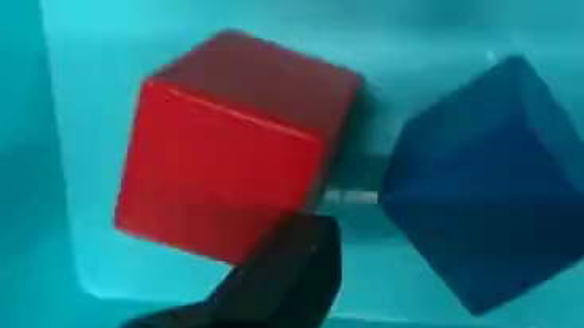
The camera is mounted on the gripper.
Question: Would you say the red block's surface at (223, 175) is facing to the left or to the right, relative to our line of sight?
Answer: left

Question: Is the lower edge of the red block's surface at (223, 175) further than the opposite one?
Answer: yes

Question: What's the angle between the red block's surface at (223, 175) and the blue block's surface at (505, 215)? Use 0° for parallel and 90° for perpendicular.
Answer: 1°

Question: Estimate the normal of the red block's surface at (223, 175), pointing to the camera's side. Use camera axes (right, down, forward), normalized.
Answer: (-0.30, 0.44, -0.85)

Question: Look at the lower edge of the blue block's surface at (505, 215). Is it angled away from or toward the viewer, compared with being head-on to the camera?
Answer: away

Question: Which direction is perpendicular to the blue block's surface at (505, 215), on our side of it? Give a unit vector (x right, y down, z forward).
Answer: (-0.31, 0.44, -0.84)

